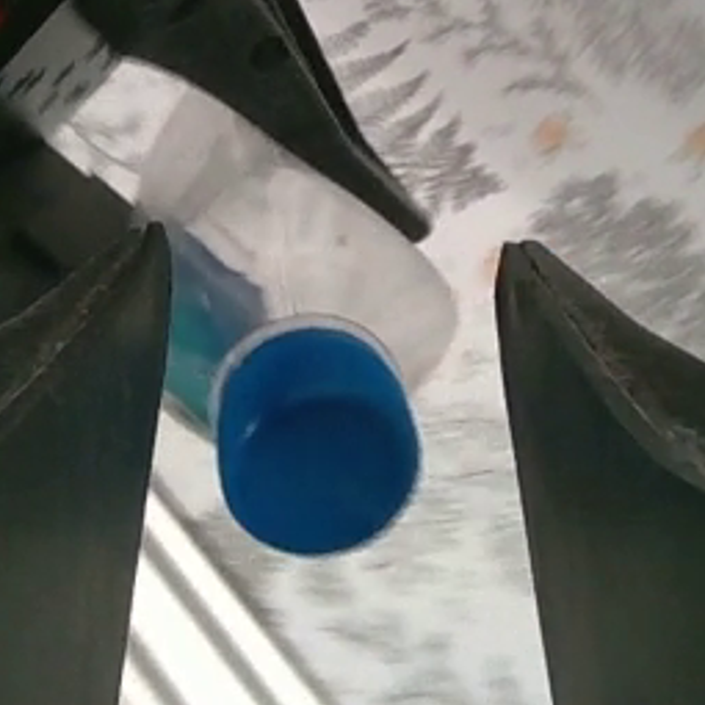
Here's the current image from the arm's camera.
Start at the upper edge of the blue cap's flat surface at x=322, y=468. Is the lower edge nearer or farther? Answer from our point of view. farther
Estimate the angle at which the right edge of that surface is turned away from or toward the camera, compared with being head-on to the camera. 0 degrees
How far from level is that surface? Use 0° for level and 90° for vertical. 34 degrees
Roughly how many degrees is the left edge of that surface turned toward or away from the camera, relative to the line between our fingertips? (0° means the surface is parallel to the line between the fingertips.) 1 degree toward the camera
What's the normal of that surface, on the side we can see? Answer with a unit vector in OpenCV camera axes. [0.02, 0.36, -0.93]
